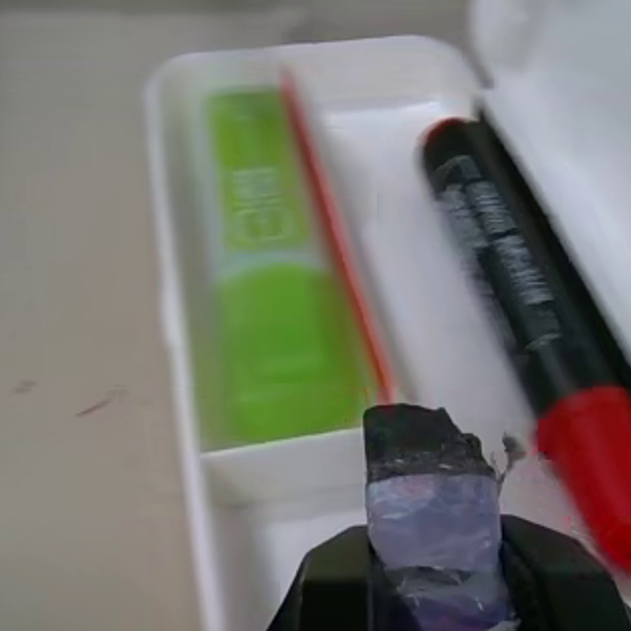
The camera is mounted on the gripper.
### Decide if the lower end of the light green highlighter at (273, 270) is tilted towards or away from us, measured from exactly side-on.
towards

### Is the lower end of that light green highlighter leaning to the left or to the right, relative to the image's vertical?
right

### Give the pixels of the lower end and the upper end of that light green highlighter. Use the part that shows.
(303, 434) and (240, 88)

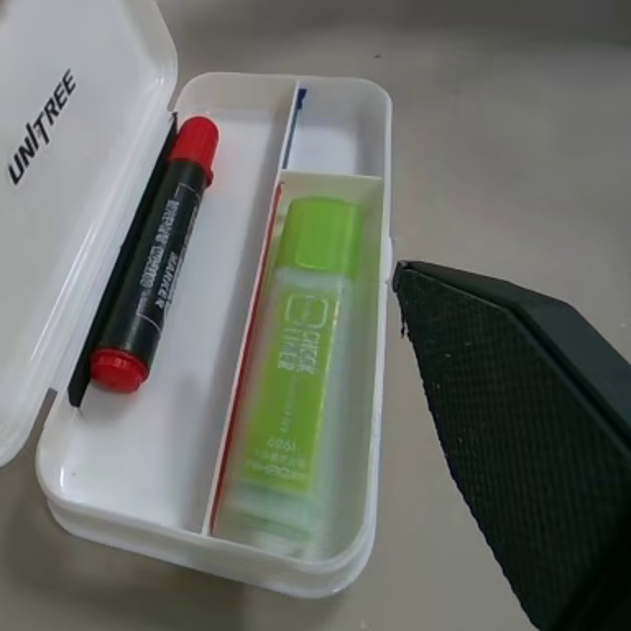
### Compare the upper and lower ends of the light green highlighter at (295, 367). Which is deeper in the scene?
upper

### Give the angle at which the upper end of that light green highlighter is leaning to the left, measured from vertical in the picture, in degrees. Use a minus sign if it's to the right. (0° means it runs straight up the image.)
-11

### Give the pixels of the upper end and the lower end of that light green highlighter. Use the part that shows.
(328, 198) and (258, 548)

